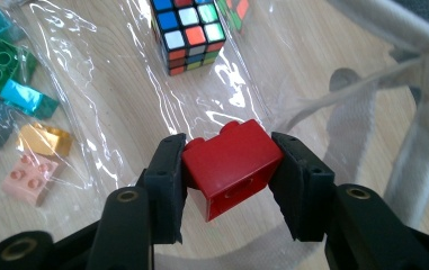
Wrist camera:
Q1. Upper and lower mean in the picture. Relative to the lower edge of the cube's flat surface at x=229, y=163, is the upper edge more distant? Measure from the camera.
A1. Yes.

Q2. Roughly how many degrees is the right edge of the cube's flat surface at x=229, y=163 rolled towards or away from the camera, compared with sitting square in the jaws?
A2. Away by 2°.

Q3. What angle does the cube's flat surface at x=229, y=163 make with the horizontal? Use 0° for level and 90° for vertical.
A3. 27°.

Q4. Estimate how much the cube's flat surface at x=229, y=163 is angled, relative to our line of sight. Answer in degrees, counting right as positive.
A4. 7

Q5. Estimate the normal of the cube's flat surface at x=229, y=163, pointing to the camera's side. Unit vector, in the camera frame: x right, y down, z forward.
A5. (0.06, -0.53, -0.85)

